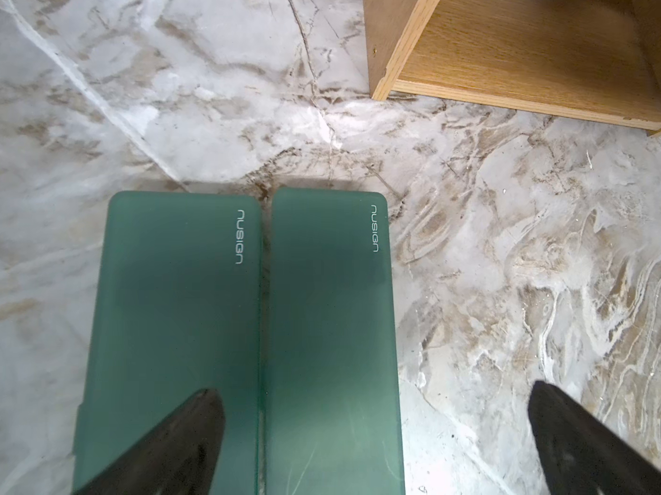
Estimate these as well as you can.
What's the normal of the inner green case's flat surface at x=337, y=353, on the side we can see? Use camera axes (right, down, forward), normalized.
(0.17, -0.18, -0.97)

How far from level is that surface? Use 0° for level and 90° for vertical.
1 deg

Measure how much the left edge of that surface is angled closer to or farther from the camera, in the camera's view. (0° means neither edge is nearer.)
closer by 11 deg

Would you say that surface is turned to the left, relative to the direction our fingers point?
nope

